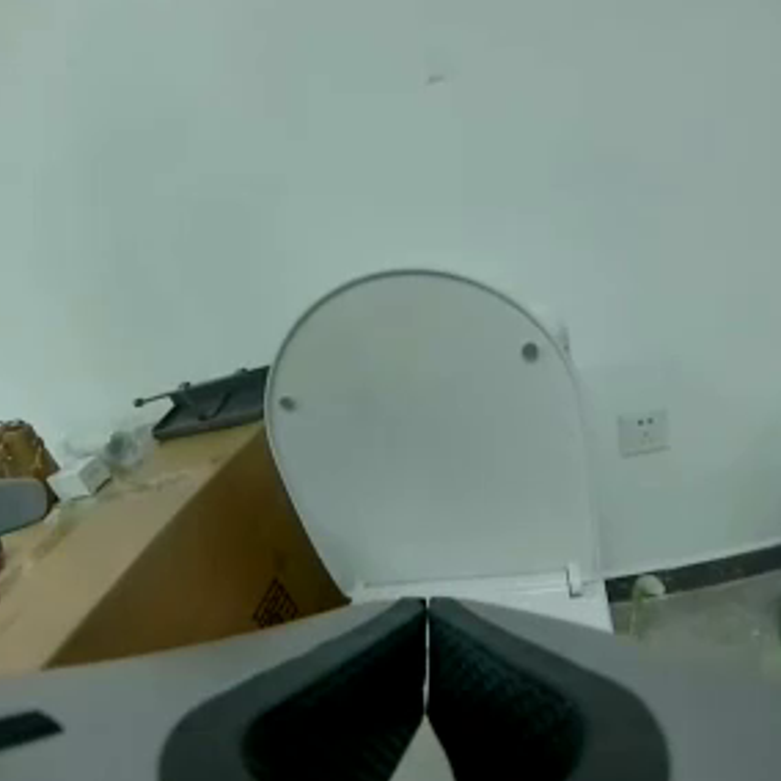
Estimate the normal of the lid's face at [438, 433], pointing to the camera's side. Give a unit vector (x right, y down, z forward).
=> x=-0.27, y=0.33, z=-0.91
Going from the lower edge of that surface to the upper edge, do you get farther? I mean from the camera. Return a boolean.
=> false
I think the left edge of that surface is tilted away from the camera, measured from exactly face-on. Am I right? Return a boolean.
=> true
